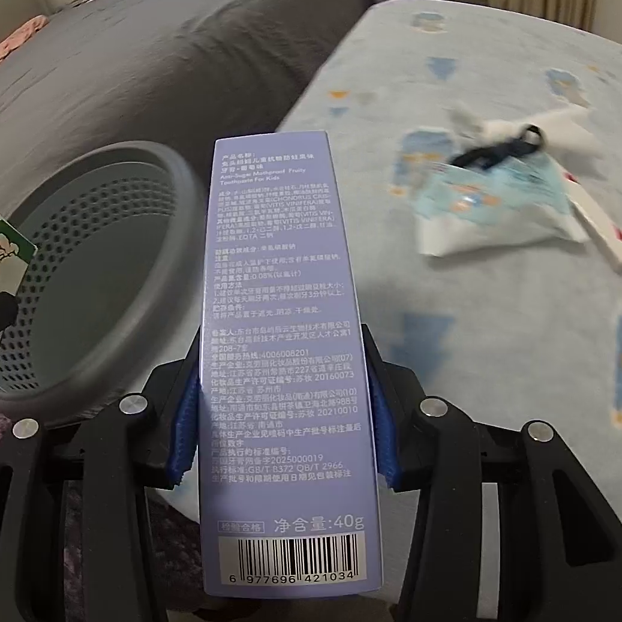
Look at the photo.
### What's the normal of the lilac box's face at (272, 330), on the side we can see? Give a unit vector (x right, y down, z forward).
(0.01, -0.40, -0.92)

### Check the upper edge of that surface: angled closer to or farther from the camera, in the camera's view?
Farther.

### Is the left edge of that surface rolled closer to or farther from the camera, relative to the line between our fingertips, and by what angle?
3 degrees farther.

